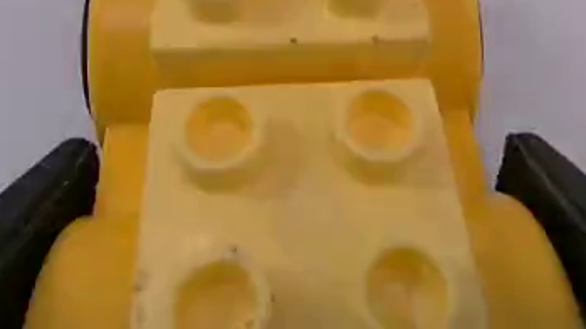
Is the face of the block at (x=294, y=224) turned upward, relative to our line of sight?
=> Yes.
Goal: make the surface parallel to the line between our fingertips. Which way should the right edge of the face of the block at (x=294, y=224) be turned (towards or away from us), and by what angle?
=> Turn it towards us by 2°.
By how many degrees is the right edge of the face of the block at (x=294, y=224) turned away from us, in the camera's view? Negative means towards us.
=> 0
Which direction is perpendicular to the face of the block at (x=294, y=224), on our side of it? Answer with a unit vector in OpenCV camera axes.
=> (0.00, -0.42, -0.91)
